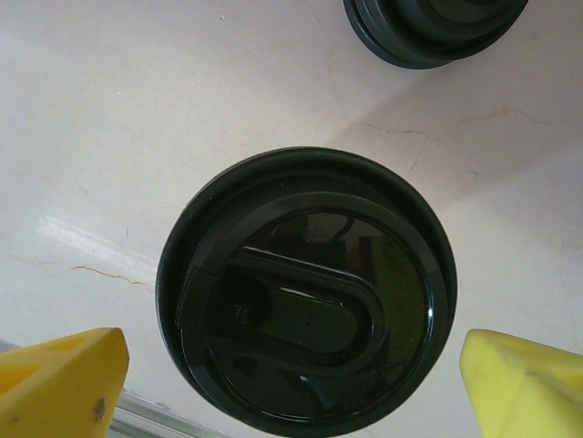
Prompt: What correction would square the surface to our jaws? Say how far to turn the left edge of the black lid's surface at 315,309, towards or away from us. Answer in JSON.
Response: {"turn": "away", "degrees": 8}

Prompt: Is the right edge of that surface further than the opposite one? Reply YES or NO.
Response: YES

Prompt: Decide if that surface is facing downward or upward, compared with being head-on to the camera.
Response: down

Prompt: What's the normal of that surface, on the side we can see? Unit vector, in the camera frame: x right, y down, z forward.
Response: (0.14, 0.23, -0.96)

